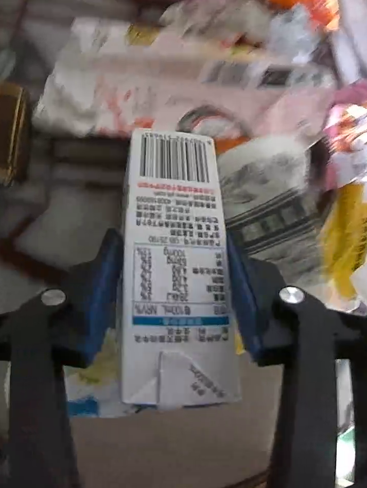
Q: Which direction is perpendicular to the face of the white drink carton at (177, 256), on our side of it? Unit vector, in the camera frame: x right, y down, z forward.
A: (0.19, -0.33, -0.92)
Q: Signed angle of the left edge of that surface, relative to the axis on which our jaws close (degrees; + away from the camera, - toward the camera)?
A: -9
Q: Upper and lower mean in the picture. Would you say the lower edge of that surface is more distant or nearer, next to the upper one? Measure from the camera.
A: Nearer
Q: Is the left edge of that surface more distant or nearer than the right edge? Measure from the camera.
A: Nearer
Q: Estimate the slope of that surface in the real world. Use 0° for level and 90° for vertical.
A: 25°
